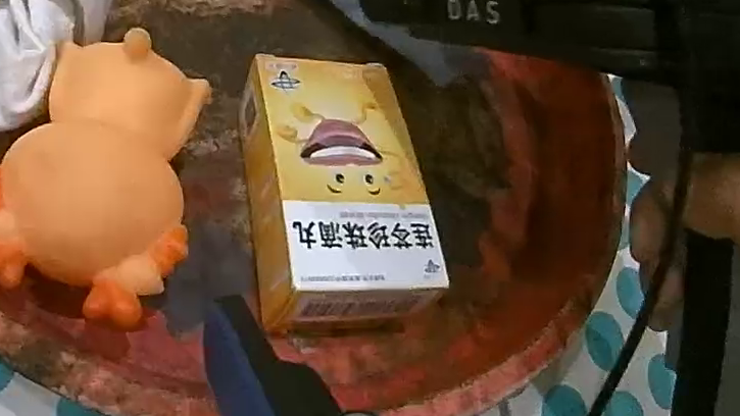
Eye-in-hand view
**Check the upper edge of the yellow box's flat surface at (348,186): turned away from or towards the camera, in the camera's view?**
away

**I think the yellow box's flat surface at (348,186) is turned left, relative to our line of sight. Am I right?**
no

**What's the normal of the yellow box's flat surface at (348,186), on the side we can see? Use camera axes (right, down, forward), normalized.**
[0.39, -0.51, -0.77]

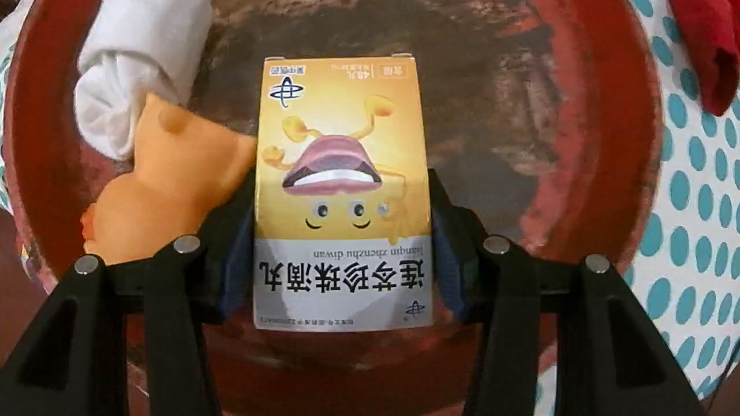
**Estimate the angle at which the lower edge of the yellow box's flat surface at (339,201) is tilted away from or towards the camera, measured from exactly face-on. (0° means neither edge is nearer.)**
towards by 5 deg

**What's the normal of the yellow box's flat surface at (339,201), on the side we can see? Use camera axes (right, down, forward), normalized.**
[0.07, -0.07, -0.99]

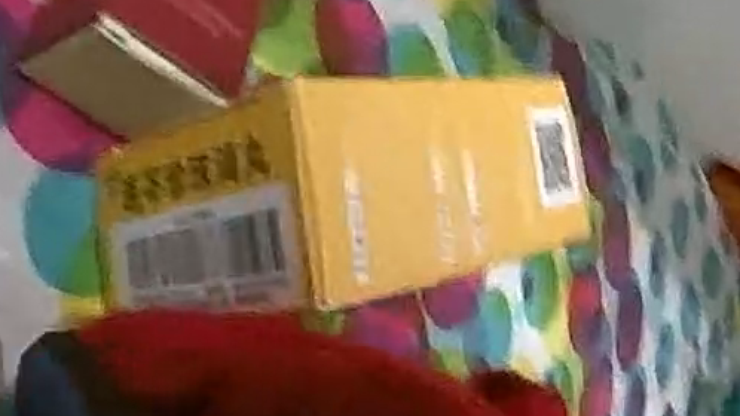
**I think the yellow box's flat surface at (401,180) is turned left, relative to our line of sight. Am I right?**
no

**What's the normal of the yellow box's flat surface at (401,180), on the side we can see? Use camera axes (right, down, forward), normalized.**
[0.77, -0.07, -0.64]

